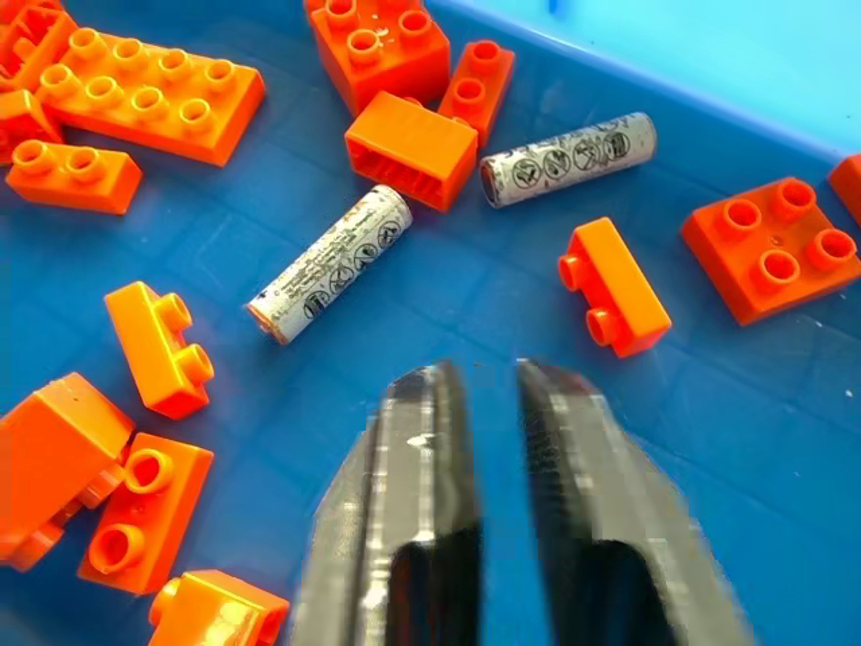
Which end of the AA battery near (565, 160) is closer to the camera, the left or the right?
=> left
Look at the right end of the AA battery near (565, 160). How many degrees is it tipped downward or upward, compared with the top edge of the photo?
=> up by 17°
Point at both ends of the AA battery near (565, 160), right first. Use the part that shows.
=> (656, 133) and (483, 185)
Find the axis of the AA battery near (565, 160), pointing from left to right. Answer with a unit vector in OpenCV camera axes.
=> [0.94, -0.31, 0.11]
